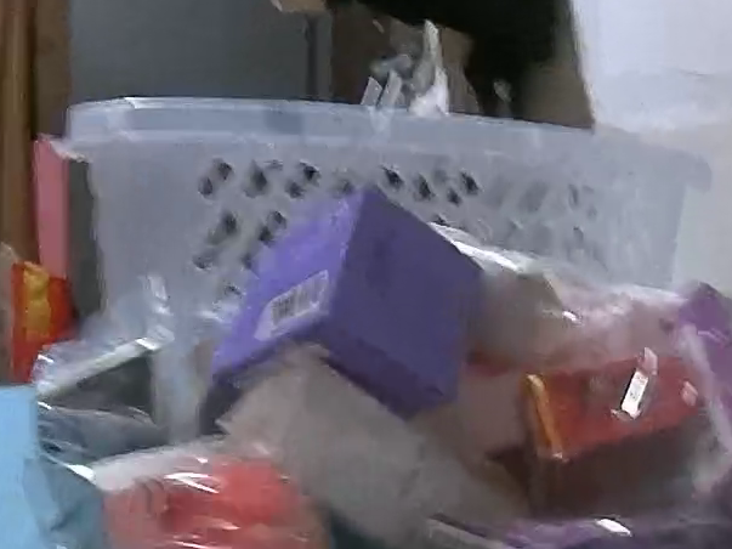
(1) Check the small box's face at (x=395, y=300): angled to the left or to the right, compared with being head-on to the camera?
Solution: right
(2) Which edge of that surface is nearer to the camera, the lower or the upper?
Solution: lower
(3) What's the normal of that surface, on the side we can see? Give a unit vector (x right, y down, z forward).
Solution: (0.57, -0.38, -0.73)
